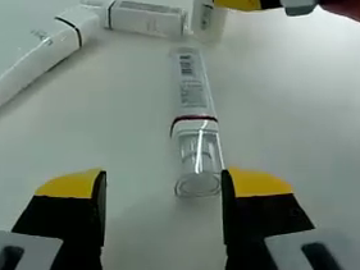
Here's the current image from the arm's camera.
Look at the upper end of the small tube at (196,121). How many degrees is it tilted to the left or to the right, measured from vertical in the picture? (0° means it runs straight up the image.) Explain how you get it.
Ends: upper (188,47); lower (202,196)
Result: 5 degrees to the left

